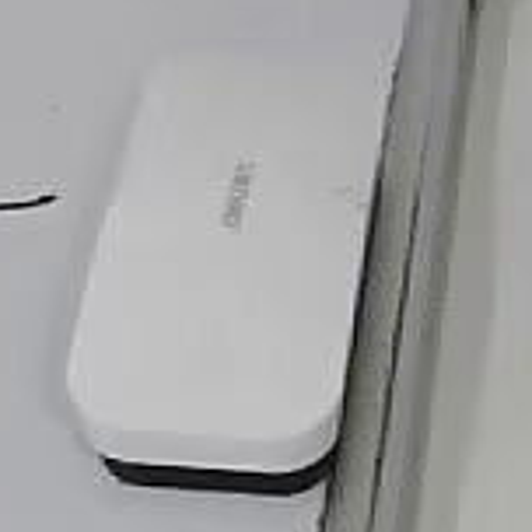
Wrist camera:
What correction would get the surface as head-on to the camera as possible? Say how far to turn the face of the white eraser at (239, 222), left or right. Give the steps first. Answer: Normal (right, down, forward): x=-0.03, y=-0.73, z=-0.68
Result: Turn it right by 4°
